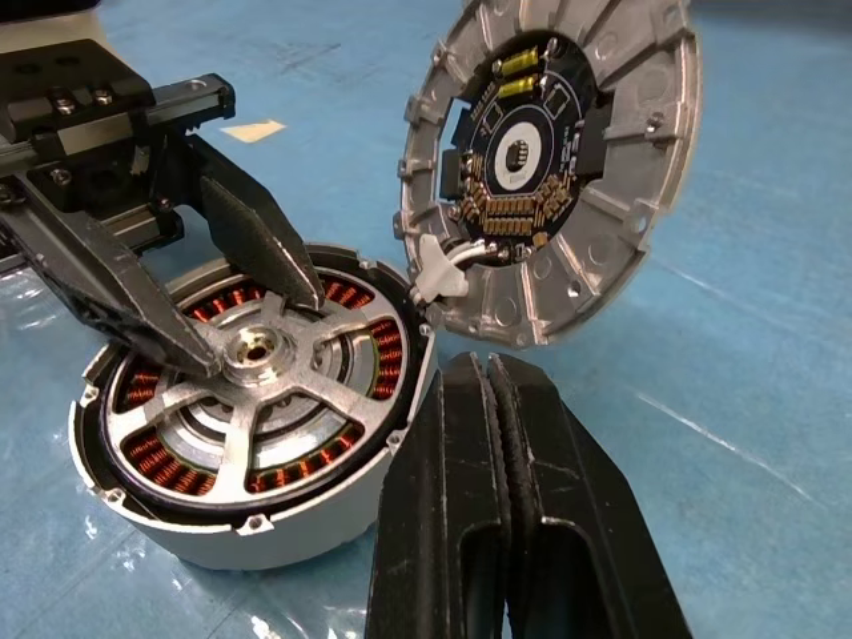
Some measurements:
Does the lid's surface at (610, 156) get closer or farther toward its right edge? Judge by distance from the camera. closer
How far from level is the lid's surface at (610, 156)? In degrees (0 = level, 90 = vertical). 63 degrees
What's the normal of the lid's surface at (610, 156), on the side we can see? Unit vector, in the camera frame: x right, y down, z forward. x=-0.85, y=0.00, z=-0.53
